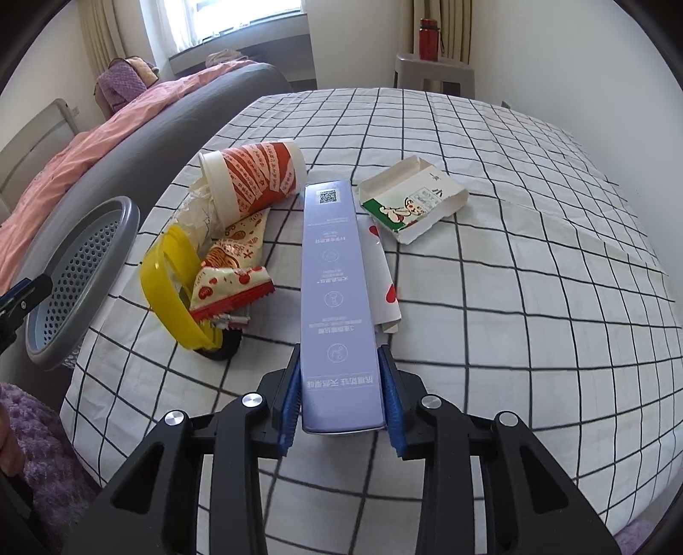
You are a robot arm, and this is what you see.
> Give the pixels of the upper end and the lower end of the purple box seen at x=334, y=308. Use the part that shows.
x=323, y=182 and x=346, y=433
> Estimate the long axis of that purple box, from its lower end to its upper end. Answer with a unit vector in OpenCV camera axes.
(-0.09, -0.82, 0.57)
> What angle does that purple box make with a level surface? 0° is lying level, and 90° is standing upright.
0°
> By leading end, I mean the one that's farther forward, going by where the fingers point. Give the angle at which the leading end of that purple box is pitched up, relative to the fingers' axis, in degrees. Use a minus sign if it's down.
42
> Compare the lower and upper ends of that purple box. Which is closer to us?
lower
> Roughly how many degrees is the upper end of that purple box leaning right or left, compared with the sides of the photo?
left by 5°
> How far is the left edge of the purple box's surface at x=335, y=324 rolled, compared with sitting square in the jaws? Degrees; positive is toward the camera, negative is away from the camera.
-3
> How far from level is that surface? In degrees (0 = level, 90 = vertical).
2°
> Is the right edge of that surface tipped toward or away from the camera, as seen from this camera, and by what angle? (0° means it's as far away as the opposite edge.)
toward by 4°
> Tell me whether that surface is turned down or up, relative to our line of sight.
up
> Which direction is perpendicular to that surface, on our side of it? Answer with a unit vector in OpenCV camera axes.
(-0.05, -0.56, -0.82)
